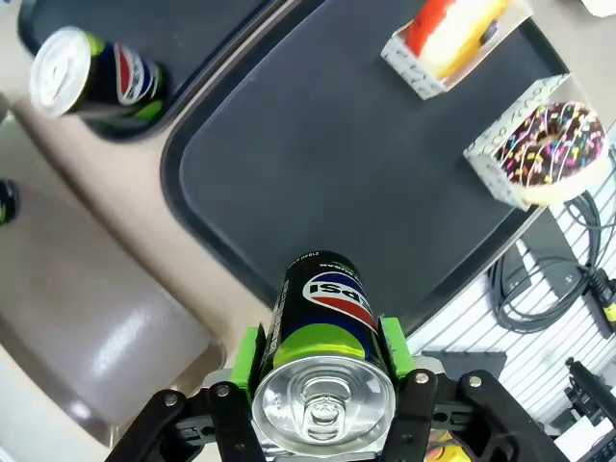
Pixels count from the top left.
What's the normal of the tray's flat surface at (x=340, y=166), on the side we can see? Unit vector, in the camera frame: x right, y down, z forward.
(-0.04, 0.25, -0.97)
